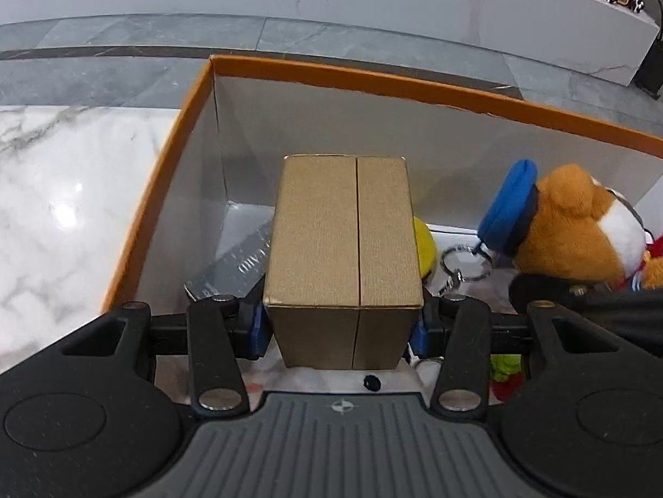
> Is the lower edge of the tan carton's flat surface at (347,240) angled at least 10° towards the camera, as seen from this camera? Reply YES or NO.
YES
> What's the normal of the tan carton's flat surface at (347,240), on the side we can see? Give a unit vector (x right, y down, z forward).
x=-0.02, y=-0.50, z=-0.86
